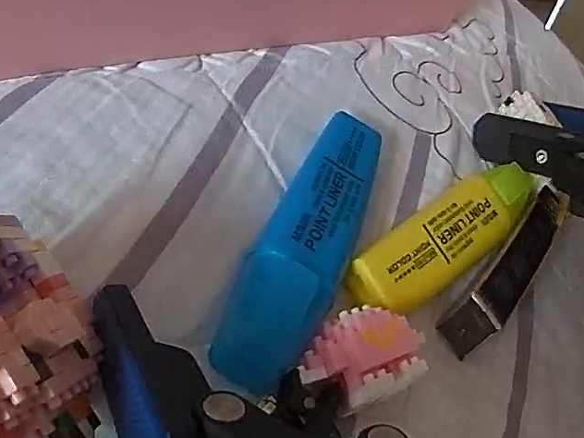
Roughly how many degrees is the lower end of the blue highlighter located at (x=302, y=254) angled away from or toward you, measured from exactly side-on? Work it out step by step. Ends: lower (x=232, y=384); upper (x=359, y=119)
Axis, upper to lower (right, down, forward): [-0.33, 0.61, -0.72]
Result: Toward by 47 degrees.
